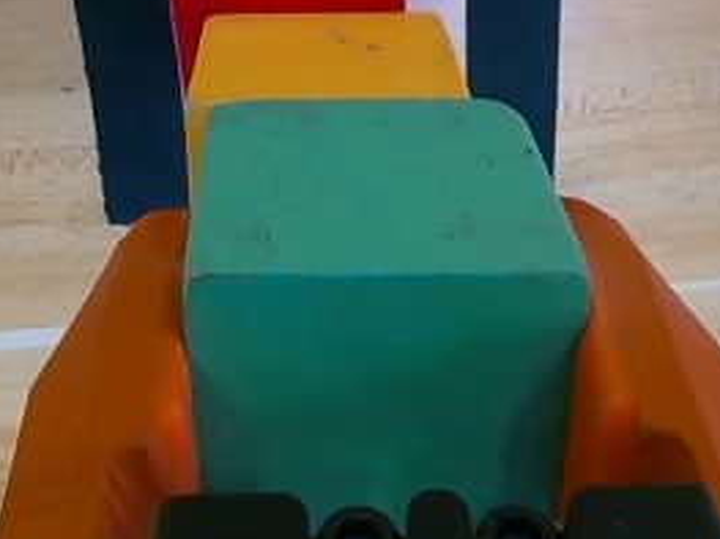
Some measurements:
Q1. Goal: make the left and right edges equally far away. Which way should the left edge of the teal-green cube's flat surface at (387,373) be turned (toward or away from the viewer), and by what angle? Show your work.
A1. Normal (right, down, forward): (0.05, 0.54, -0.84)
Result: turn it away from the viewer by 5 degrees

